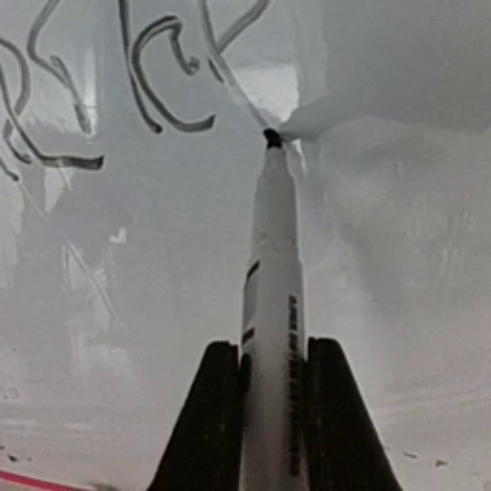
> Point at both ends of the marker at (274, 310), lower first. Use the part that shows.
(270, 490) and (277, 130)
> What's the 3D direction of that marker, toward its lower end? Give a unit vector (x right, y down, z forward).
[-0.05, 0.63, -0.77]
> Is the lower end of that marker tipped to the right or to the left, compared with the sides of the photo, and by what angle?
1 degree left
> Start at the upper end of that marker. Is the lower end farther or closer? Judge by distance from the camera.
closer
